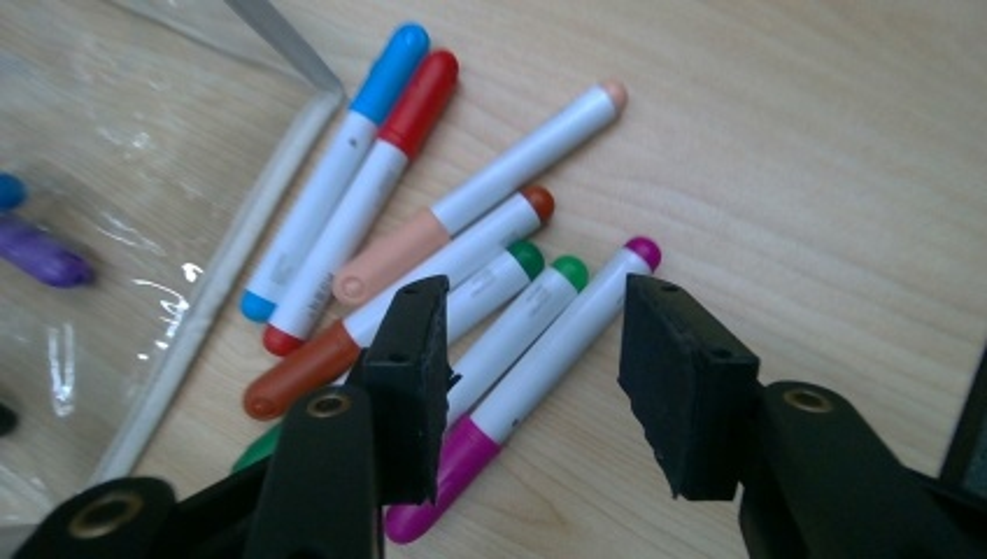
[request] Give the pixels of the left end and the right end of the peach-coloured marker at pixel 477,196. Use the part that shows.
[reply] 336,298 and 625,90
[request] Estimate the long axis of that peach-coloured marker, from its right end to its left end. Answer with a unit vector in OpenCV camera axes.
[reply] [-0.80, 0.59, -0.09]
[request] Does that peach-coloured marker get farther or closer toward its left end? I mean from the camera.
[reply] closer
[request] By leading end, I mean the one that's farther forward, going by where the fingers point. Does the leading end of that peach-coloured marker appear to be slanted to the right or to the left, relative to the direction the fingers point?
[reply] right
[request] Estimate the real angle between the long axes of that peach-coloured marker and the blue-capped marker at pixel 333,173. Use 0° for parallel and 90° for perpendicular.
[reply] 26°
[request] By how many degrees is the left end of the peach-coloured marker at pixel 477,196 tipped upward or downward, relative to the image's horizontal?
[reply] down by 36°
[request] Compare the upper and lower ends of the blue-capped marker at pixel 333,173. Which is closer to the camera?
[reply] lower
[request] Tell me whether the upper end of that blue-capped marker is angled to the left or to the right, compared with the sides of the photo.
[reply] right
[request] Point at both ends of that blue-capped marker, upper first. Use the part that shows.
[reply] 420,26 and 248,318
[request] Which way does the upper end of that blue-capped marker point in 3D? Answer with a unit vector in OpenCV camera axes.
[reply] [0.46, -0.88, 0.13]
